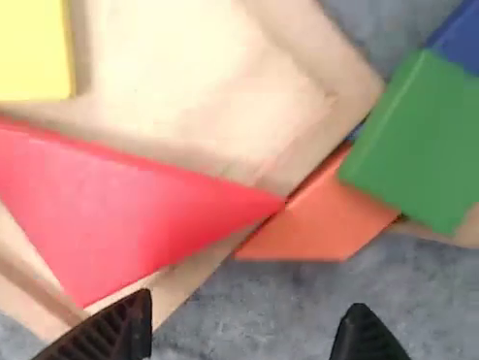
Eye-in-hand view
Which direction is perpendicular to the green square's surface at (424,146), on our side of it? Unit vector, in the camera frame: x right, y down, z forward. (0.14, 0.18, -0.97)
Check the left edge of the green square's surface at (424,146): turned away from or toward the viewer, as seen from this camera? Toward the viewer.
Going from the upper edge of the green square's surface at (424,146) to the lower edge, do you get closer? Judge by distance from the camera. No.
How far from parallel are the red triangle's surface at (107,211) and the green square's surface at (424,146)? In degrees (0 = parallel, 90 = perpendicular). 5°.
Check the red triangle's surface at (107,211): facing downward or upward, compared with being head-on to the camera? Downward.
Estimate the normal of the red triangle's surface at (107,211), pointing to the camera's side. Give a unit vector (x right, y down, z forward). (0.06, 0.23, -0.97)
